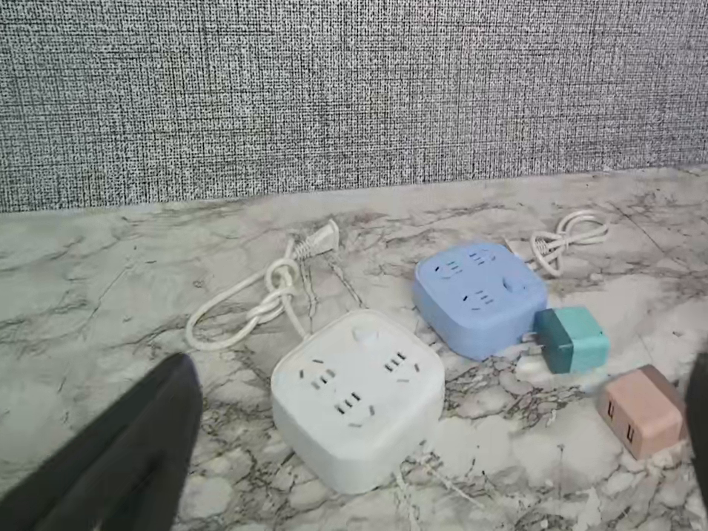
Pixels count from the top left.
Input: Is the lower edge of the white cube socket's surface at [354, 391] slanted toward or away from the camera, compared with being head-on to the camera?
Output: toward the camera
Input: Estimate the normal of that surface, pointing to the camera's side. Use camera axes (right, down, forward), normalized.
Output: x=-0.02, y=-0.80, z=-0.60
